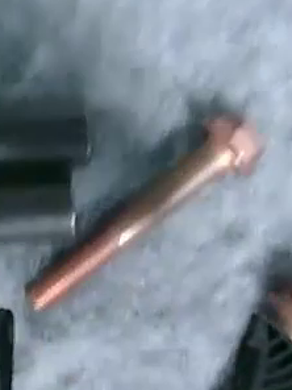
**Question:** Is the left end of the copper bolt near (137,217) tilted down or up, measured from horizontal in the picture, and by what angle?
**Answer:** down by 39°

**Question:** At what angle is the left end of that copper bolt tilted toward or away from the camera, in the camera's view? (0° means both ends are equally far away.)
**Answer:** 0°

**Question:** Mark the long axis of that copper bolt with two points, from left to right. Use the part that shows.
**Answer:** (30,303) and (250,127)

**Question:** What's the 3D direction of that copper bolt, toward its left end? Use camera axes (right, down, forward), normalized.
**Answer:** x=-0.78, y=0.63, z=-0.04

